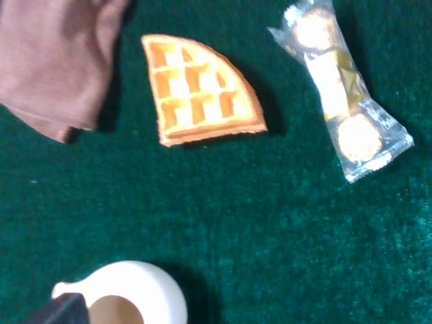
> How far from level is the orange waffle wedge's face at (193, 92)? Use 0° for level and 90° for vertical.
3 deg
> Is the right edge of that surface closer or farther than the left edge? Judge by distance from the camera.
Closer
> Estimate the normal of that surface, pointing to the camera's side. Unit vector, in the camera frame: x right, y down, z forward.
x=-0.27, y=0.00, z=-0.96
